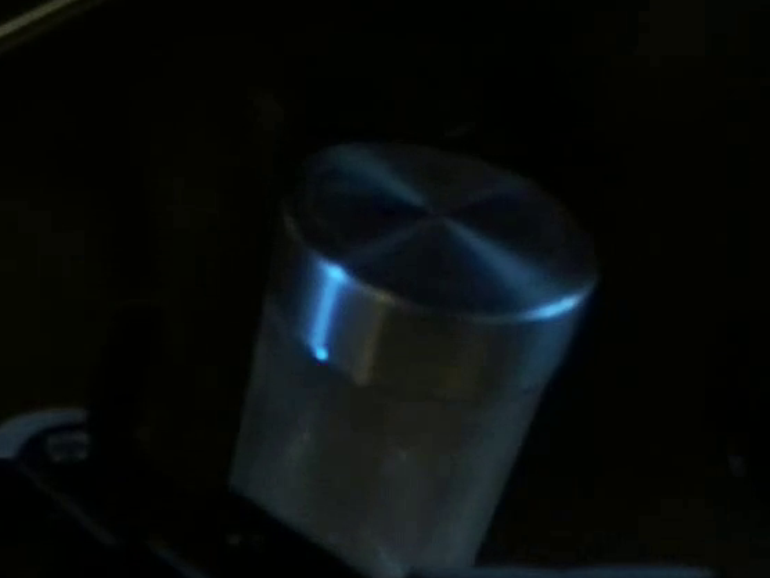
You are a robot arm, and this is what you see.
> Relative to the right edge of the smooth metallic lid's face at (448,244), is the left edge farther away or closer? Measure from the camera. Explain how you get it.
Normal (right, down, forward): [0.22, -0.76, -0.62]
Result: Closer
